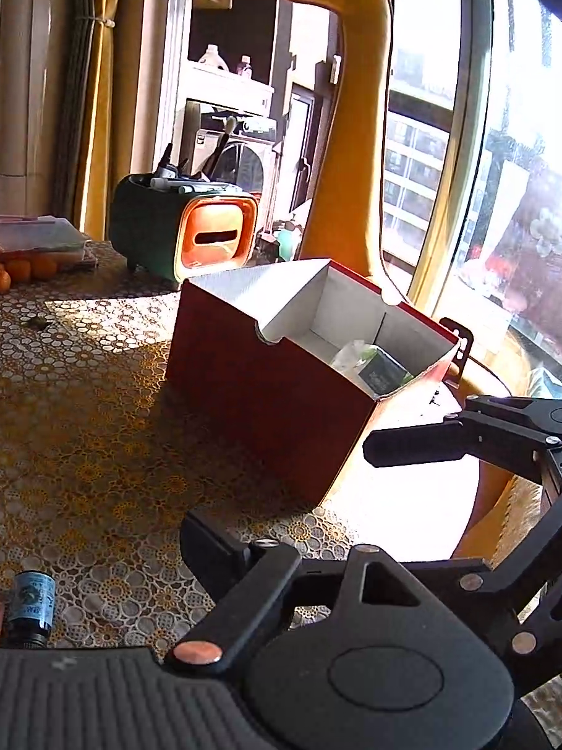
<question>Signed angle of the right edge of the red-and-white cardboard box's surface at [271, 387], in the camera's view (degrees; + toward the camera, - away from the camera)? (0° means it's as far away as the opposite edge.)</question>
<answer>37</answer>
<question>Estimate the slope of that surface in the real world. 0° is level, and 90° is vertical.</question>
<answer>88 deg</answer>
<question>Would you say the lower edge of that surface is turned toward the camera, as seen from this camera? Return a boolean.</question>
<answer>false</answer>
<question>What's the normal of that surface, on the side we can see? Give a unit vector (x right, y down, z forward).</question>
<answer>(-0.57, 0.21, -0.79)</answer>
